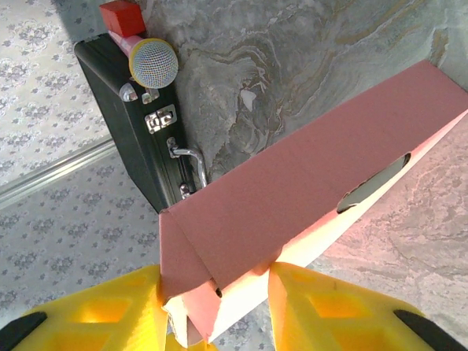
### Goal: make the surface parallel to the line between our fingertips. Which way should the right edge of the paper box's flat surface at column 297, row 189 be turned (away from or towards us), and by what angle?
turn it towards us by 5 degrees

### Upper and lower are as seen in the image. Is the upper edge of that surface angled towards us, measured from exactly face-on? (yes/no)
no

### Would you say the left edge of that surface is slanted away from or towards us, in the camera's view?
towards

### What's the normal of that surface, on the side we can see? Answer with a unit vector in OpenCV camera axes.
[0.11, -0.48, -0.87]

